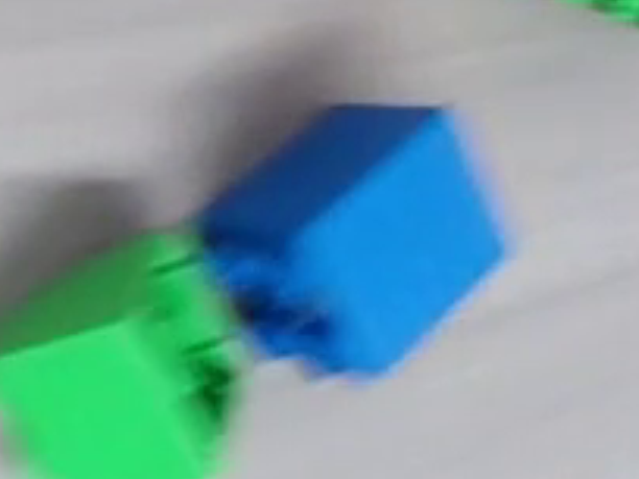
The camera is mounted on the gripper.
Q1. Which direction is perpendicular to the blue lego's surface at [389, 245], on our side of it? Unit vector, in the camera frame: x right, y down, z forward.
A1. (0.65, 0.10, -0.75)

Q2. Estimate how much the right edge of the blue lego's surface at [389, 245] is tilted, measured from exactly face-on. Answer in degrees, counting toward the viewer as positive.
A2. -44

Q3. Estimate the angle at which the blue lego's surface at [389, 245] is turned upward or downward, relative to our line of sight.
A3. Down by 8°.

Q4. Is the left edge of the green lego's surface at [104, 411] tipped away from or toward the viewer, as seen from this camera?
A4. Away.

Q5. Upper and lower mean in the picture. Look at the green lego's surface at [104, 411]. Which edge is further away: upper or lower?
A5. Lower.

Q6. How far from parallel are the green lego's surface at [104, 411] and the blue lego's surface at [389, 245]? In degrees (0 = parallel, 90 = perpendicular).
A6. 49°.

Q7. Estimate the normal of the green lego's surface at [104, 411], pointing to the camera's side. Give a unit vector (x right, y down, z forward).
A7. (-0.10, 0.46, -0.88)

